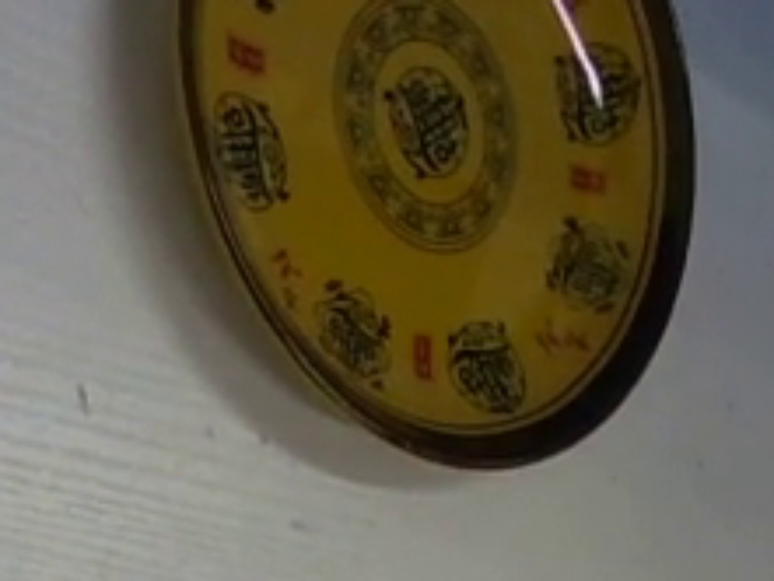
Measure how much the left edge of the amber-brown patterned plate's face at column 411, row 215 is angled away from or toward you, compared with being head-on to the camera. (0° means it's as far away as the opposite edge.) 44° toward me
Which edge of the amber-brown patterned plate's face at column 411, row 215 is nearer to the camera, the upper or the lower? the lower edge
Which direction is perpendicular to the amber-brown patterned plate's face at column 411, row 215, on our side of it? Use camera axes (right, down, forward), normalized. (0.66, -0.22, -0.72)
